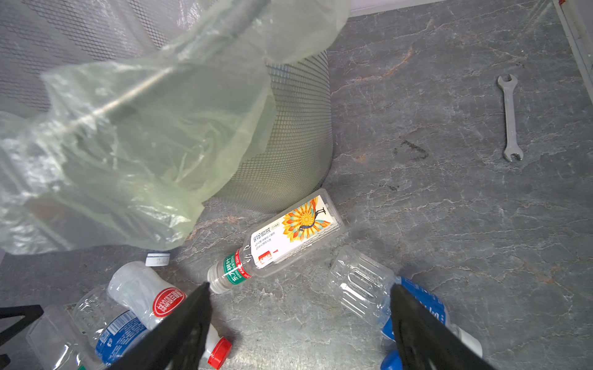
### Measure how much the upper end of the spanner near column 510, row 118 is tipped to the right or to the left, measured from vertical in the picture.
left by 4 degrees

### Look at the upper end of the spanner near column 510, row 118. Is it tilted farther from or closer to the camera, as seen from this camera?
farther

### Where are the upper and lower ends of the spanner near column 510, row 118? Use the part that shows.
column 507, row 74 and column 513, row 161

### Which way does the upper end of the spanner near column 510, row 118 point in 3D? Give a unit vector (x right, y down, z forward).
(0.23, -0.94, 0.25)

